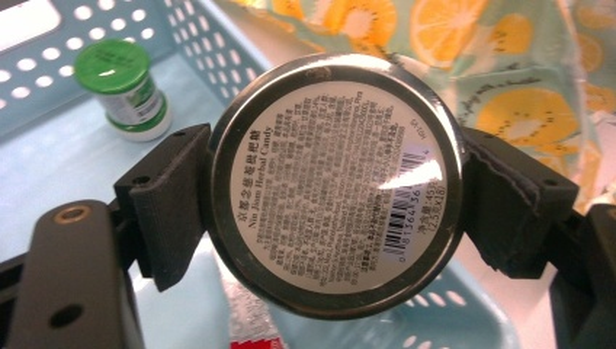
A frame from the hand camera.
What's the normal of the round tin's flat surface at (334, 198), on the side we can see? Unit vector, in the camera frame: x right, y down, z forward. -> [0.03, 0.09, -1.00]
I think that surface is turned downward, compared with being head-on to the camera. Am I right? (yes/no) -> yes
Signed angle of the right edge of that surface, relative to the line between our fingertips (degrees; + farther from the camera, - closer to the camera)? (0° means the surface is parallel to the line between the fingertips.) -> 2
